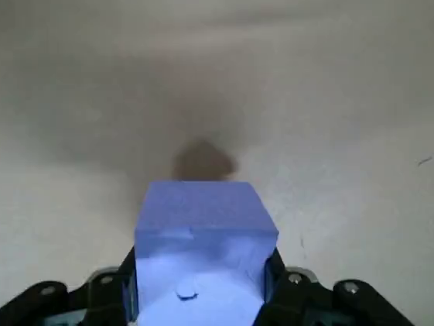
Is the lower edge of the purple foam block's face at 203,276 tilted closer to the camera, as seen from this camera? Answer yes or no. no
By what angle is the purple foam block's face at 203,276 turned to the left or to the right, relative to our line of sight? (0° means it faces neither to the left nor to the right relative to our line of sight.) 3 degrees to the right
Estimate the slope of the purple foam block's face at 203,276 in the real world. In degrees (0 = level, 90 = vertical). 2 degrees
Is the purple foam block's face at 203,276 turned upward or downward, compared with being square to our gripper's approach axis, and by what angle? 4 degrees downward
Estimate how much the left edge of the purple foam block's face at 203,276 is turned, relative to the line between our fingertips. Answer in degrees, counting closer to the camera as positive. 7
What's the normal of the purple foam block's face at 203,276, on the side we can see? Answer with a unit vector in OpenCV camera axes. (0.09, 0.25, -0.96)
